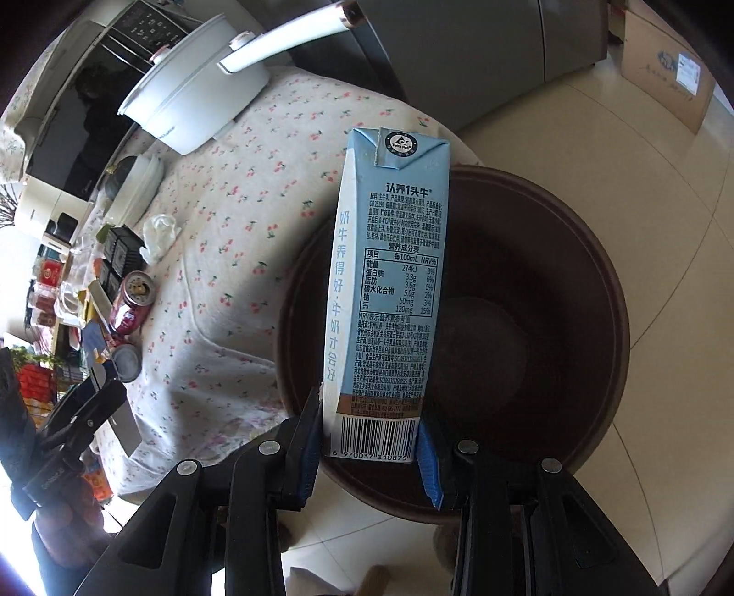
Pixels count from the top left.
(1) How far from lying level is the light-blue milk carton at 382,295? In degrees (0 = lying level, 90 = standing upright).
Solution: 18°
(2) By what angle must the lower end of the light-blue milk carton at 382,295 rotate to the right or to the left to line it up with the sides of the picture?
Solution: turn it 6° right
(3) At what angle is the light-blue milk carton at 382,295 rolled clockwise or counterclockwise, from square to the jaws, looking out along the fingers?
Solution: 6° CW
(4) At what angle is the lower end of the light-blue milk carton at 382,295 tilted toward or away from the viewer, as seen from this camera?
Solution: 4° away
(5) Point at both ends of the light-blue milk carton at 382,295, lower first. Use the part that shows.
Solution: 362,461 and 398,130
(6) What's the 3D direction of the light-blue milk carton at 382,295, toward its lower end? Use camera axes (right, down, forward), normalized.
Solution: (-0.10, 0.99, 0.06)
